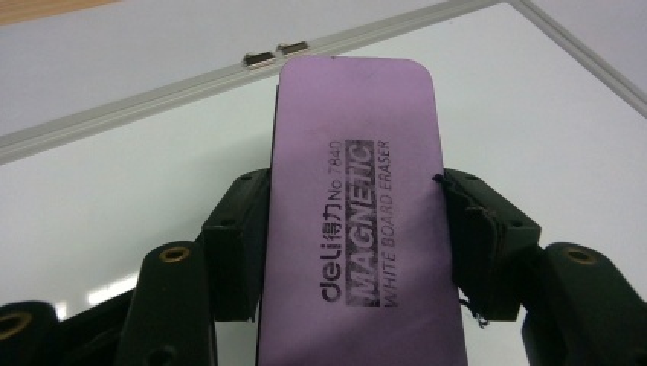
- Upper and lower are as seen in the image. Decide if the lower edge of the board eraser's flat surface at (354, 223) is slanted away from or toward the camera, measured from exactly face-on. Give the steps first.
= Normal (right, down, forward): (0.05, -0.36, -0.93)
Result: Toward the camera
